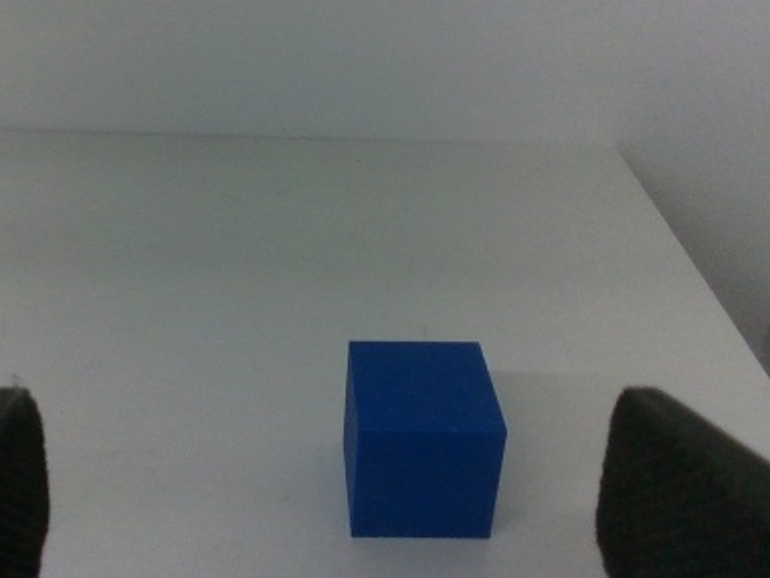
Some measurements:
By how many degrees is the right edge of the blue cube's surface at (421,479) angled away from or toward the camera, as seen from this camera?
away by 9 degrees
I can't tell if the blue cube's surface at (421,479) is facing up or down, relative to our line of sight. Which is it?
down
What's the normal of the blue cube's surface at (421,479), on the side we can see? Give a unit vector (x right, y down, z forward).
[0.09, 0.56, -0.83]
